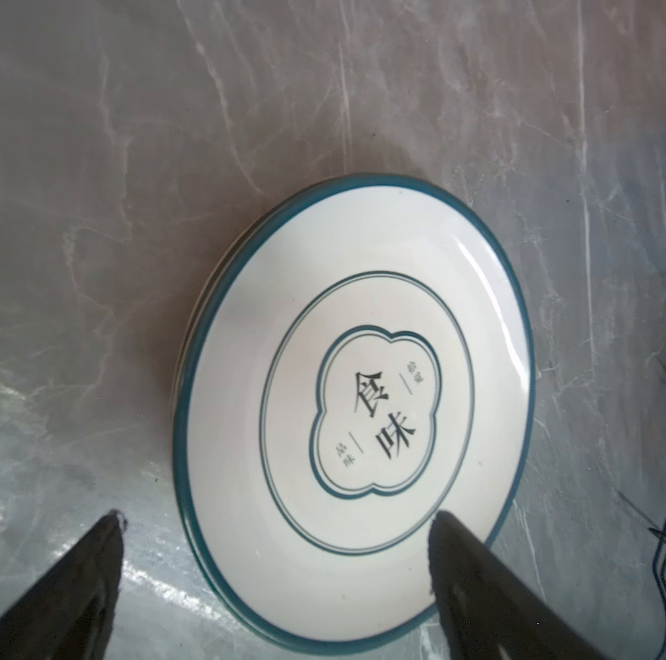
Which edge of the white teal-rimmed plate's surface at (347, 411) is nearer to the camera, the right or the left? The left edge
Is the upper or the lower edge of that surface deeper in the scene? The lower edge
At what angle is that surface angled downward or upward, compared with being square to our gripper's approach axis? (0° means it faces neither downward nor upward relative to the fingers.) 22 degrees upward
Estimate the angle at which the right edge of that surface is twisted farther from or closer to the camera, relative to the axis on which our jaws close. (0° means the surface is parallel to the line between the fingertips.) 24 degrees farther from the camera
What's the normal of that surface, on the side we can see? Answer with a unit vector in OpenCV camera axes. x=0.55, y=0.09, z=-0.83
